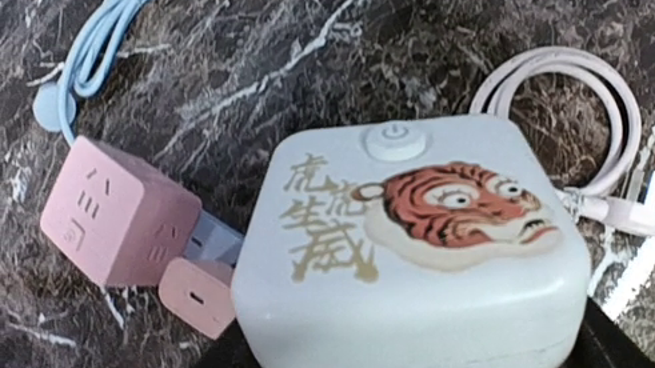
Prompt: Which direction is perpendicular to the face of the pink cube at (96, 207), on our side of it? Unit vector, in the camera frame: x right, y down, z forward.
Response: [-0.24, -0.14, -0.96]

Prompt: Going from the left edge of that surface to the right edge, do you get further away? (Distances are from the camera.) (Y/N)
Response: N

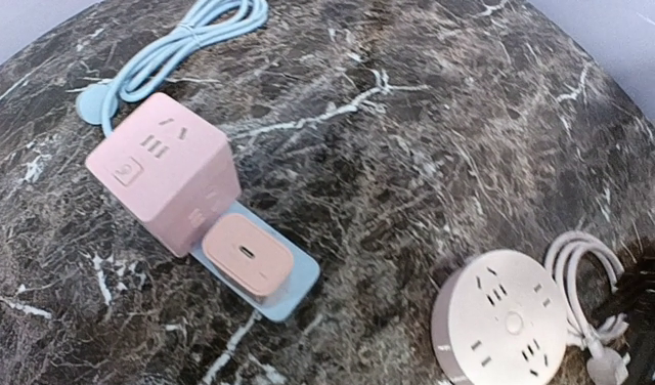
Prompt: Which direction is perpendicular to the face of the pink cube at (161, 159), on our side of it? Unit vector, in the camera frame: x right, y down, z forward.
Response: [0.11, -0.45, -0.89]

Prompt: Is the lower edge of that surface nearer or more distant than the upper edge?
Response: Nearer

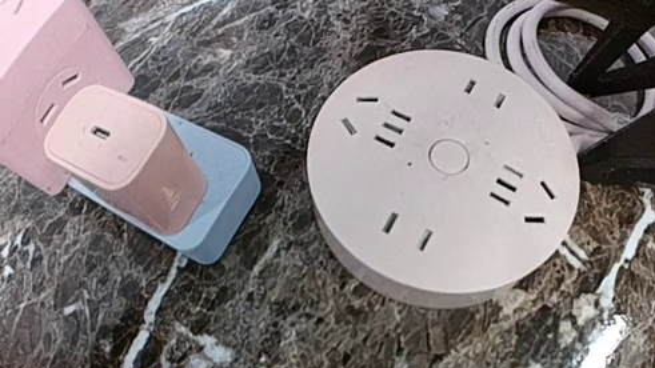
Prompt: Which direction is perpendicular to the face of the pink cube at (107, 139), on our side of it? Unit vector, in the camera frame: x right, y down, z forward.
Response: [-0.06, -0.41, -0.91]

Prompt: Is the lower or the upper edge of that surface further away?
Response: The upper edge

